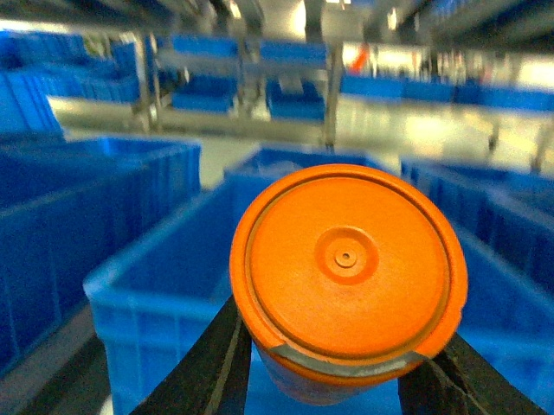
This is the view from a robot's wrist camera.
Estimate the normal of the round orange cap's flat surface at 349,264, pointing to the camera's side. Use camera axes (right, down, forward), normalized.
(-0.02, -0.31, -0.95)
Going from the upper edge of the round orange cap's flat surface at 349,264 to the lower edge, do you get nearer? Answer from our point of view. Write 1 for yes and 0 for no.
1
